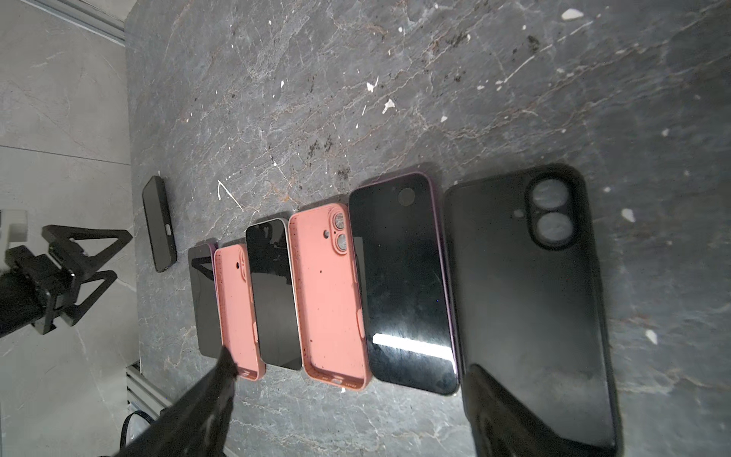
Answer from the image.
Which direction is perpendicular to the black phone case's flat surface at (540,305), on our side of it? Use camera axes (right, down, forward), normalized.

[-0.52, 0.03, -0.85]

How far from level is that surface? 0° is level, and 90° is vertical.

1 degree.

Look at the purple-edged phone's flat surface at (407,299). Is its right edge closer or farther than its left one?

Closer.

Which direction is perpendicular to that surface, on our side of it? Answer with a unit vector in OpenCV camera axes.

[-0.55, 0.06, -0.83]

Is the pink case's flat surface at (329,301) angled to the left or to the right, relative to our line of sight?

Left.

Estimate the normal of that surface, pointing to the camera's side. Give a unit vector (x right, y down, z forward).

[-0.49, 0.03, -0.87]

